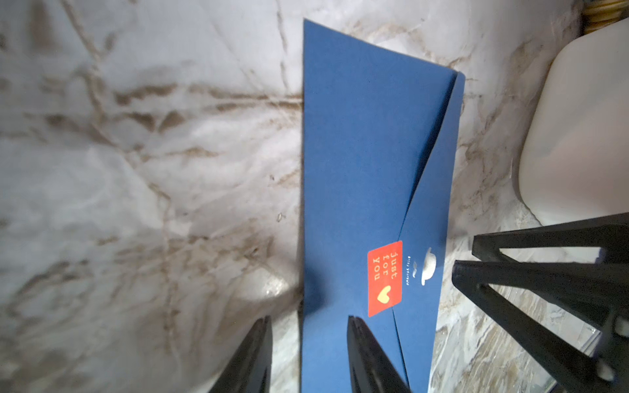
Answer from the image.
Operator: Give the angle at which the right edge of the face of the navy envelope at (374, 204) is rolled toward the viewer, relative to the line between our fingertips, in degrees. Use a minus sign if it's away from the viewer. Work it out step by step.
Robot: Normal (right, down, forward): (0.46, 0.11, -0.88)
Line between the fingertips: (1.00, 0.00, 0.02)
Result: -27
